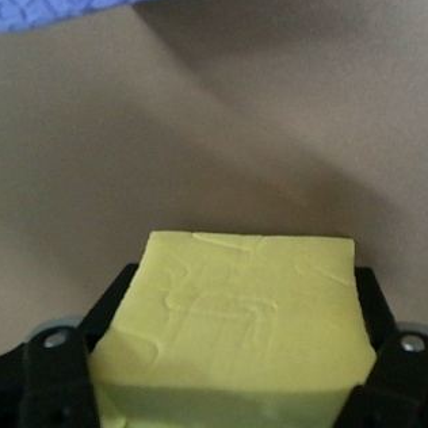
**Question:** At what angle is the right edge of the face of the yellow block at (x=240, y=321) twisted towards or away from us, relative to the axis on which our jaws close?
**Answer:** 3 degrees away

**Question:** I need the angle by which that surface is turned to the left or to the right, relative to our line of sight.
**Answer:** 1 degree left

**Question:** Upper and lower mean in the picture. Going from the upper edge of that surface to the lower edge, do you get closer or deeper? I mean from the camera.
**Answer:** Closer

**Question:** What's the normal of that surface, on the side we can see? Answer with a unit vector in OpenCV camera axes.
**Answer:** x=-0.02, y=-0.86, z=-0.50

